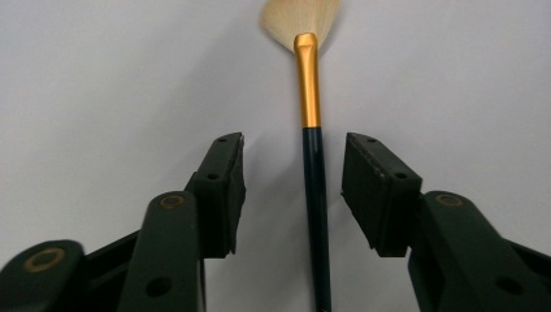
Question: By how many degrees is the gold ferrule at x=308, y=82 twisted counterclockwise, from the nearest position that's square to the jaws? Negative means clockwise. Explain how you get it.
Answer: Ends: upper x=305, y=33; lower x=311, y=127
Axis, lower to upper (right, down, forward): [-0.07, -1.00, -0.03]
Fingers: [0.00, -0.32, 0.95]
Result: 5

